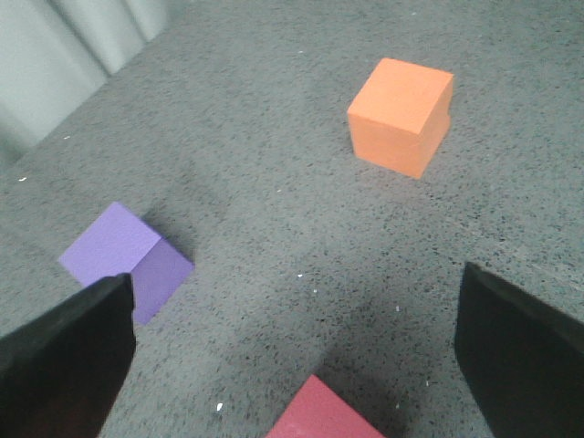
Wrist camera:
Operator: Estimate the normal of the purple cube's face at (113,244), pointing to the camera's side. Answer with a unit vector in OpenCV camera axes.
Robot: x=-0.25, y=-0.44, z=-0.86
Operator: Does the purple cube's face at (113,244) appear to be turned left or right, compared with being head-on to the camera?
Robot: Left.
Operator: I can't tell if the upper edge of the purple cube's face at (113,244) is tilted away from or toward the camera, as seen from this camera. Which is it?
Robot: Away.
